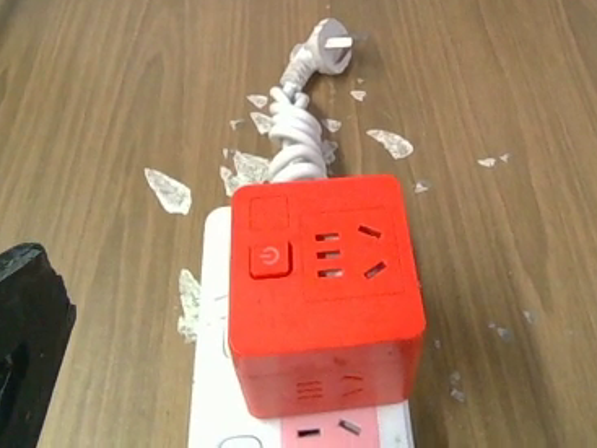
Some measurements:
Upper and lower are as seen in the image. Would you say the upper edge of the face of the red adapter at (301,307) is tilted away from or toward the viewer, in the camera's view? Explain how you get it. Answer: Normal (right, down, forward): x=-0.05, y=-0.50, z=-0.86
Result: away
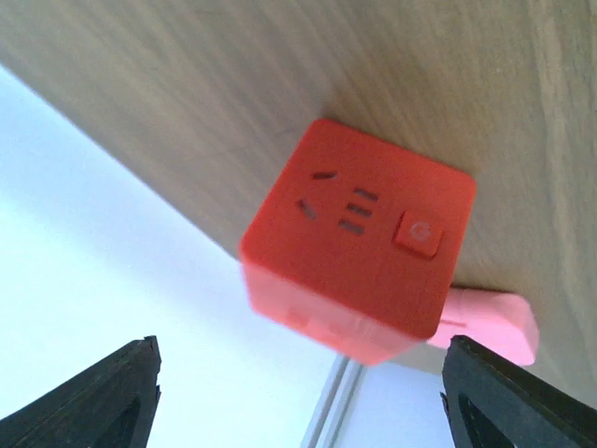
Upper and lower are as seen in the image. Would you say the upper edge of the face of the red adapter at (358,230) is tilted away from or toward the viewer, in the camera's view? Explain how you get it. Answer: Normal (right, down, forward): x=0.09, y=-0.46, z=-0.88
Result: away
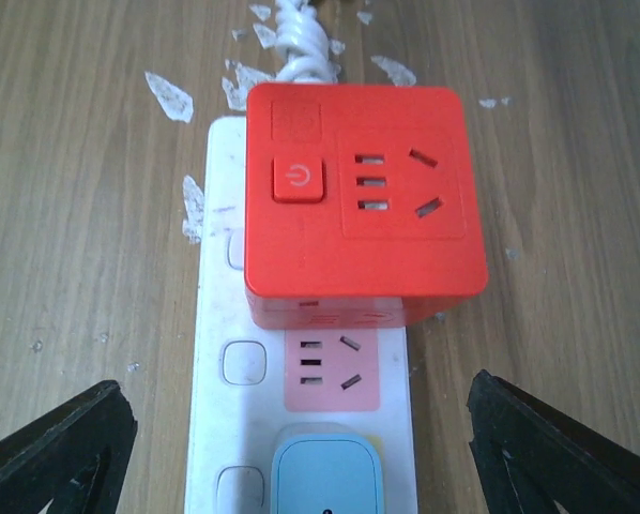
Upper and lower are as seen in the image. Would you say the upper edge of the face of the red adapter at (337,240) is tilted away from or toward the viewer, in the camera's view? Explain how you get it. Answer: Normal (right, down, forward): x=0.12, y=-0.27, z=-0.96
Result: away
